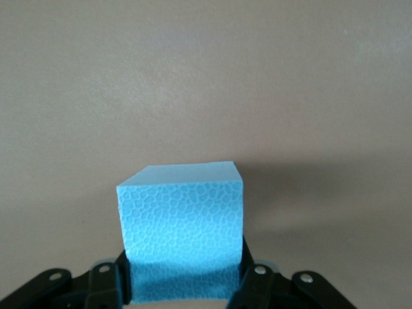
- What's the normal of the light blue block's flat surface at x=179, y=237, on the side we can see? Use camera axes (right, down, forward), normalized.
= x=0.01, y=0.15, z=-0.99
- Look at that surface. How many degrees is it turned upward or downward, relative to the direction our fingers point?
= downward by 2°
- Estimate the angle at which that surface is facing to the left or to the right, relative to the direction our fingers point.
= 0°
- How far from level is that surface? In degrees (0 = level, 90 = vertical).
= 4°
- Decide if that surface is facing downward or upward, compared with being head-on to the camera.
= downward
